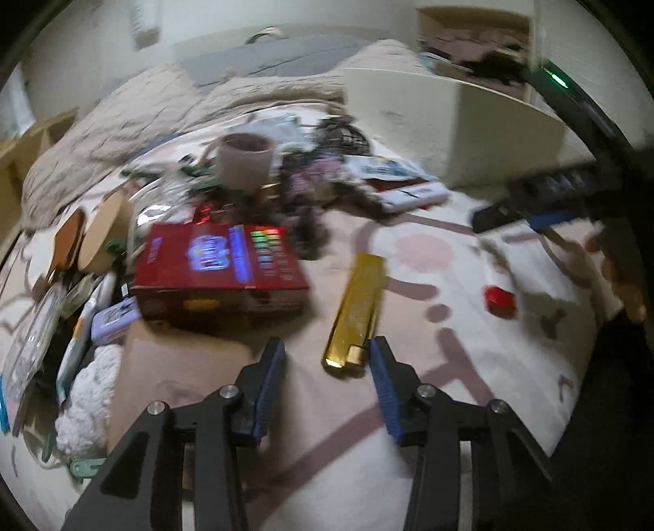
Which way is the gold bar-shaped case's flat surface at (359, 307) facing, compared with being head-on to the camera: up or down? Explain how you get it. Normal (right, down, forward): (0.04, -0.67, -0.74)
Result: Up
